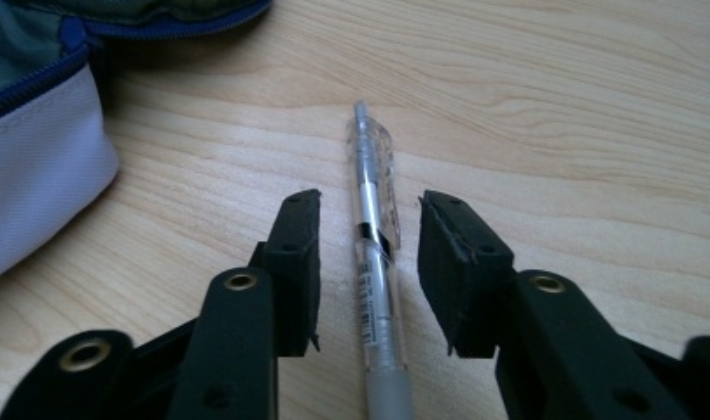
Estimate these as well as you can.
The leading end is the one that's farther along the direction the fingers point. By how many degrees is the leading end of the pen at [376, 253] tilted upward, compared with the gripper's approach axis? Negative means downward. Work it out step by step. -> Ends: upper [366, 101]; lower [386, 419]
Axis, lower to upper (right, down, forward): x=-0.03, y=-0.87, z=0.49
Fingers: x=-0.05, y=-0.31, z=0.95
Result: 43
